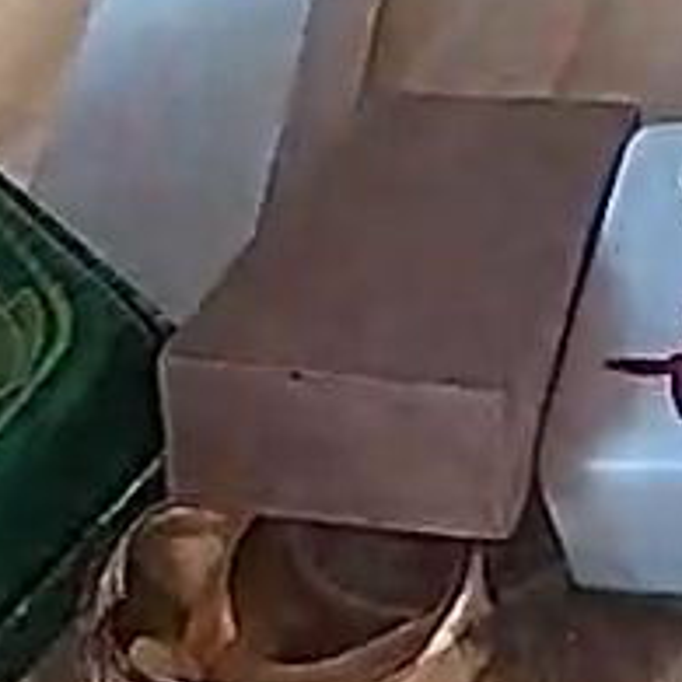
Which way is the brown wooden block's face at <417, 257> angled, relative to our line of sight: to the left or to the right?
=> Left.
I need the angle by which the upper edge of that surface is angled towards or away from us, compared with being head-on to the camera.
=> Away by 63°.
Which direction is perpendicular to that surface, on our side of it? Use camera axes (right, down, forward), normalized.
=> [-0.09, -0.87, -0.49]
